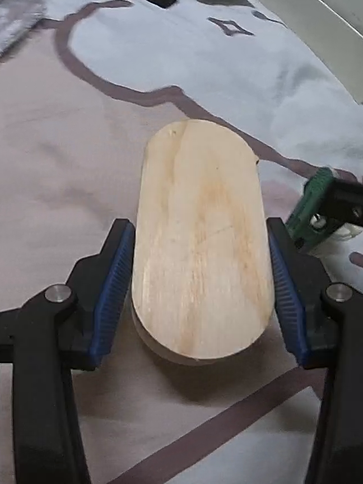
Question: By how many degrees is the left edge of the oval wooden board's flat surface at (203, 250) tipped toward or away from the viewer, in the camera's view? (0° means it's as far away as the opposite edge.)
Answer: toward the viewer by 5°

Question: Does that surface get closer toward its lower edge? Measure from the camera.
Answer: yes

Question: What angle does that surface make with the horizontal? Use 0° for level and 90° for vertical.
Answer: 10°

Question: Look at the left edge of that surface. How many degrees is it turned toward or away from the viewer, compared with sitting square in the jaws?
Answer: toward the viewer by 3°

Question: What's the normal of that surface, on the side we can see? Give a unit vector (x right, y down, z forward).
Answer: x=0.03, y=-0.39, z=-0.92

